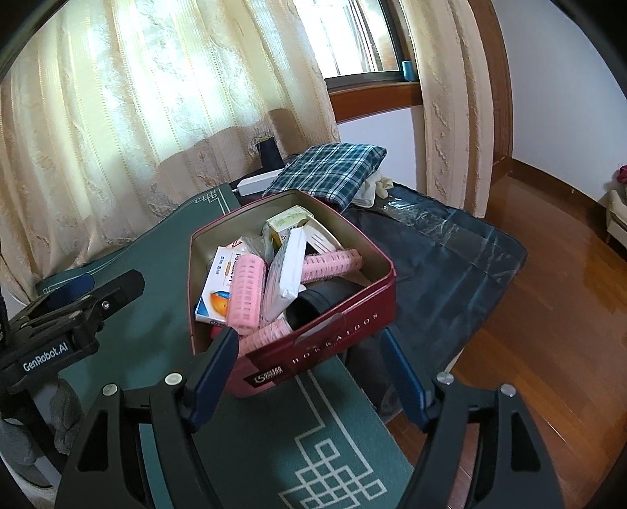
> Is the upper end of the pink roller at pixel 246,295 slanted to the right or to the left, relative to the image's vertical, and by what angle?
Right by 6°
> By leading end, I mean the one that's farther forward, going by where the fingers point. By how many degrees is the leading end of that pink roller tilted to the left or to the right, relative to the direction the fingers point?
Left by 4°
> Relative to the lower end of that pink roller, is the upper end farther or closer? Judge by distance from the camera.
Farther
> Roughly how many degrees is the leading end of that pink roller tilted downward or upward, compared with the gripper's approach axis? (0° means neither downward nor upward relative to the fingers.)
Up by 37°
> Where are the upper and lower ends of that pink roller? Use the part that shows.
251,254 and 242,336
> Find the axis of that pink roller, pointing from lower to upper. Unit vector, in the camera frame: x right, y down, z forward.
x=-0.06, y=-0.75, z=0.66
